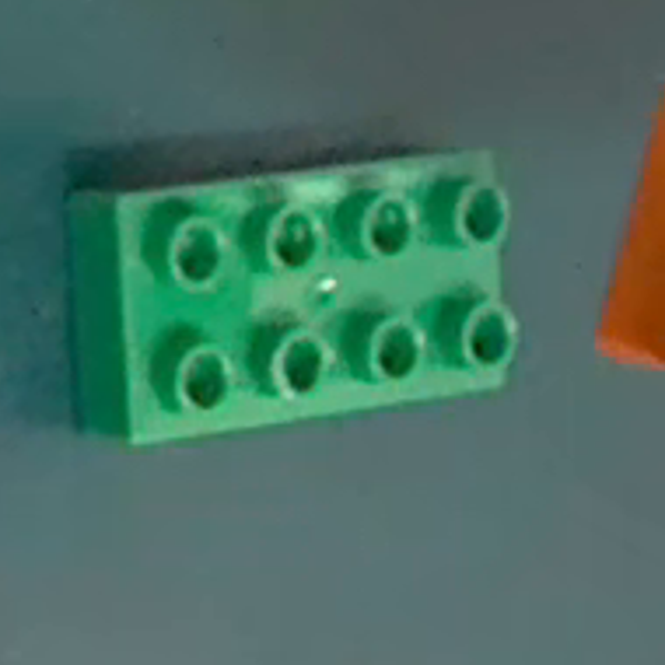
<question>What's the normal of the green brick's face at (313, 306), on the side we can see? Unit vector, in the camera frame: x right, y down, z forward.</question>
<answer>(0.70, 0.04, -0.71)</answer>
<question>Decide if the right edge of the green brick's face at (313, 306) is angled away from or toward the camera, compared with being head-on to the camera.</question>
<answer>away</answer>
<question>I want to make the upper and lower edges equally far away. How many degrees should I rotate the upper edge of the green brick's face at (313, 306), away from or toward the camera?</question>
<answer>turn it away from the camera by 2 degrees</answer>
